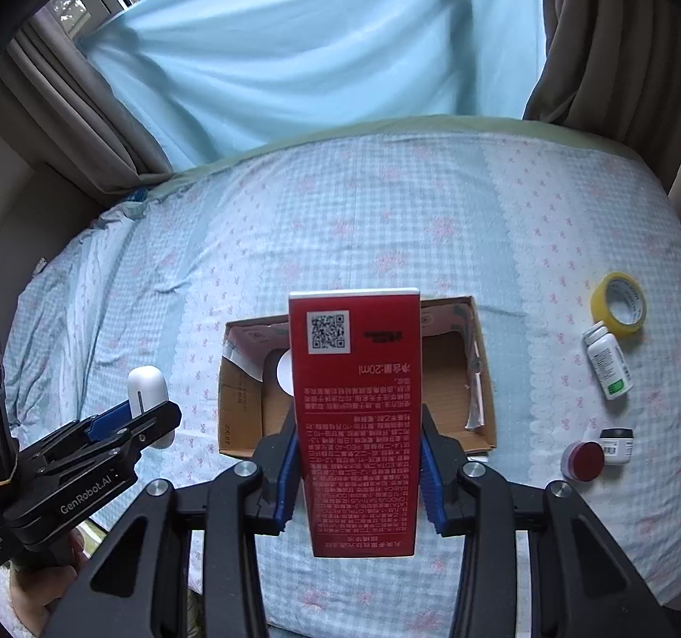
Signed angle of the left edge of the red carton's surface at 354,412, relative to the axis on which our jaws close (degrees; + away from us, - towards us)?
2

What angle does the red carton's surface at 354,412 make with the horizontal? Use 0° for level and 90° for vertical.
26°

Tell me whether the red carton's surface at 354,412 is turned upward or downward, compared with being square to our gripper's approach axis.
Up

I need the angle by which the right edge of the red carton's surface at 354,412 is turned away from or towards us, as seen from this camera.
Towards by 3°

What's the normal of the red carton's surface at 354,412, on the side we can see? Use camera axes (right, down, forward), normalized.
x=-0.09, y=0.06, z=-0.99

